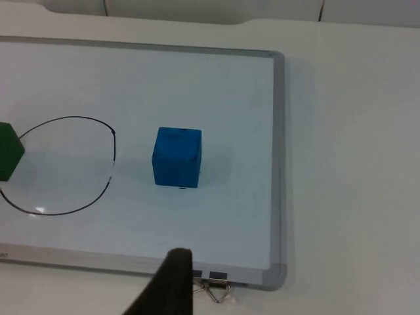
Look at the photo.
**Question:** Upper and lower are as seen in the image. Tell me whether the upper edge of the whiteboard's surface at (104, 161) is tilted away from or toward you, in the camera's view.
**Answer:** away from me

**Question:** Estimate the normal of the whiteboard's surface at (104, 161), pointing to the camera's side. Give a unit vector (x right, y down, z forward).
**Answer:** x=-0.01, y=-0.66, z=-0.75

